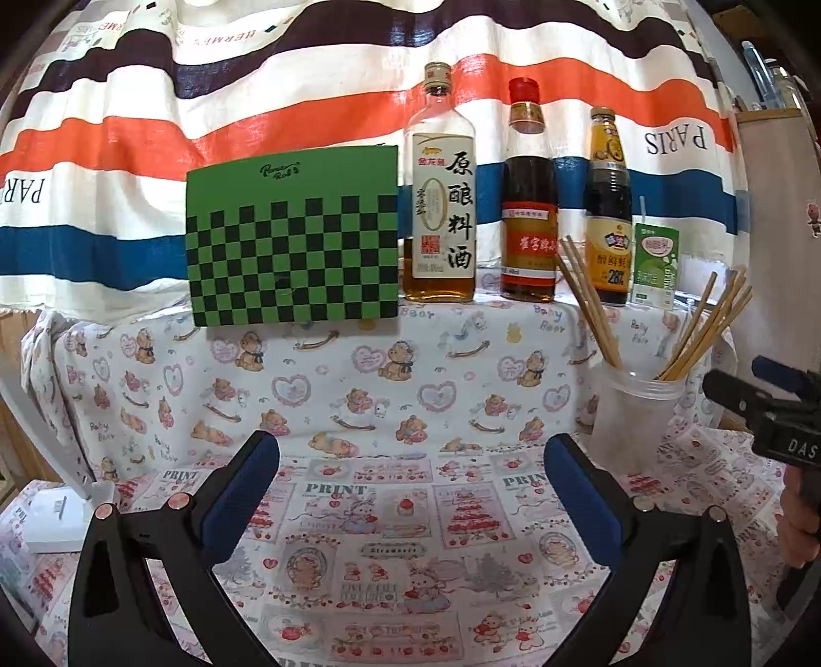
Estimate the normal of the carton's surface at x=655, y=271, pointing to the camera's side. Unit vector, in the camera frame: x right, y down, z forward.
(-0.61, 0.19, -0.77)
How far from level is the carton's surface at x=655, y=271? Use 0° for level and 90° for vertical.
90°.
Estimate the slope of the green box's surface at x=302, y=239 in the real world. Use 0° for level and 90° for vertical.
86°.
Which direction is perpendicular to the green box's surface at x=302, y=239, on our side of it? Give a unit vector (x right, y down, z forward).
(0.12, 0.30, -0.94)
